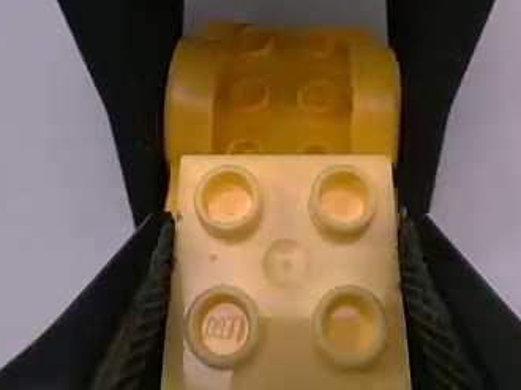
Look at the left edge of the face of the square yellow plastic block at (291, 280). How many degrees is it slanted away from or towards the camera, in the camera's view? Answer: Away from the camera by 1 degree.
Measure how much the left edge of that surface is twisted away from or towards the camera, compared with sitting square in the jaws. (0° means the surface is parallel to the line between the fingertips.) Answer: 0 degrees.
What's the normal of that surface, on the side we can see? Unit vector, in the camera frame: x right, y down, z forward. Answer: x=-0.06, y=-0.25, z=-0.97
